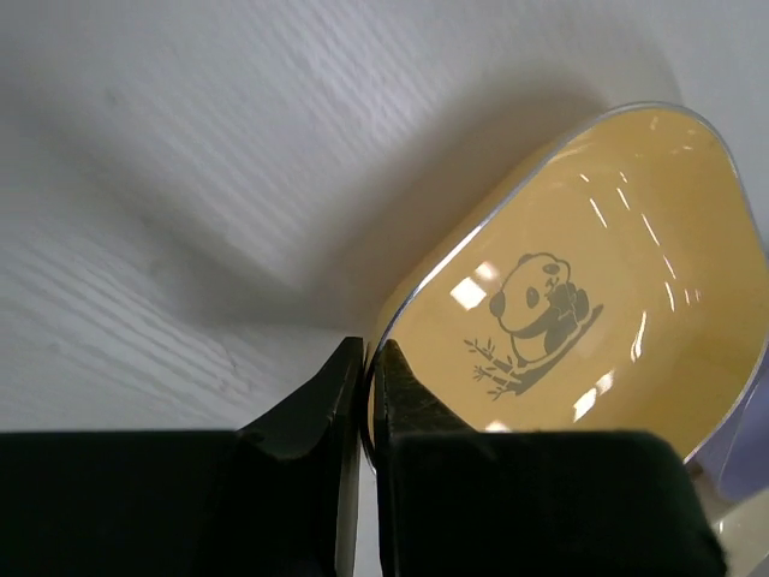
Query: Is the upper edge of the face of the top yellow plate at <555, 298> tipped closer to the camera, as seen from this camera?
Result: Yes
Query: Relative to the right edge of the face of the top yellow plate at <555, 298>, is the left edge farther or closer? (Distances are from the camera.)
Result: Closer
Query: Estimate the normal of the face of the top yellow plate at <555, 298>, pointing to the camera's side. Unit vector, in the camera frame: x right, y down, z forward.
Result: (0.34, 0.38, -0.86)
